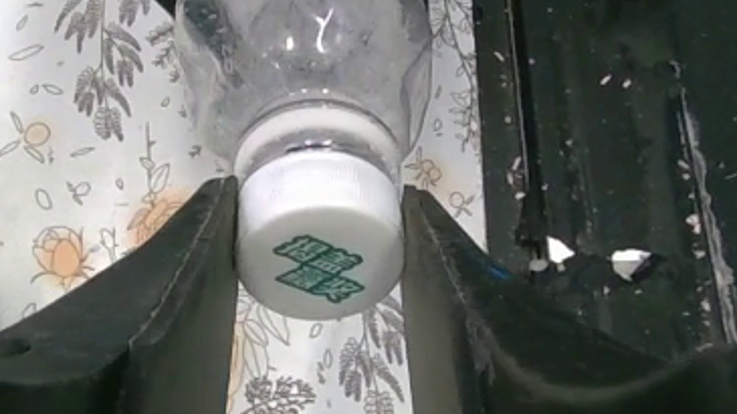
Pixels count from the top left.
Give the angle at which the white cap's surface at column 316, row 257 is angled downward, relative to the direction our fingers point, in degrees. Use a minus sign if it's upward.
-16

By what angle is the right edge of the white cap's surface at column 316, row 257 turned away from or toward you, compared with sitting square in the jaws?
2 deg away

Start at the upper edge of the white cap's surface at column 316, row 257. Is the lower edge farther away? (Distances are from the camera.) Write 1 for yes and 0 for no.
1

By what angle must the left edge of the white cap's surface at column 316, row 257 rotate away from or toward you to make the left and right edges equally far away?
turn it 1 deg away from me

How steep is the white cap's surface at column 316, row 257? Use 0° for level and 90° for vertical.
57 deg

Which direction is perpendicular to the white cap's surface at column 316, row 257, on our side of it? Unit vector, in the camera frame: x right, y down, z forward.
[0.06, 0.66, -0.75]

